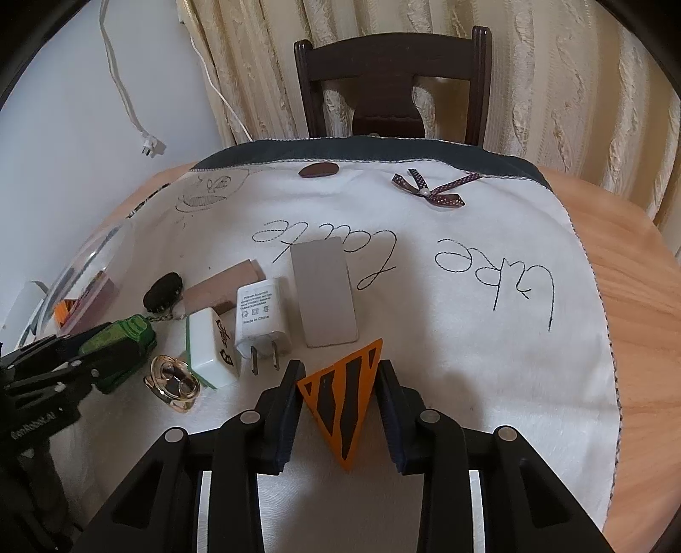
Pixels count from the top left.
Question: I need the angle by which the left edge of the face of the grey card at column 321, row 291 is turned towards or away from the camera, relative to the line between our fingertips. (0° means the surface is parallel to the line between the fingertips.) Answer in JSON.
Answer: {"direction": "away", "degrees": 5}

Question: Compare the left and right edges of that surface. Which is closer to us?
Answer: The right edge

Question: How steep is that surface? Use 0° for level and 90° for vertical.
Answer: 42°

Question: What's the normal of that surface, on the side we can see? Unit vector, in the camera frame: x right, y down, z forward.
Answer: [-0.08, -0.02, -1.00]

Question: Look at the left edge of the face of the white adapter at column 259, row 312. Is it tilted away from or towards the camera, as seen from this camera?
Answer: Away

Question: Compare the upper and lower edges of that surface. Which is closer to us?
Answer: The lower edge

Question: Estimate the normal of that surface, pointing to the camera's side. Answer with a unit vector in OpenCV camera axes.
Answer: [-0.13, -0.70, -0.70]

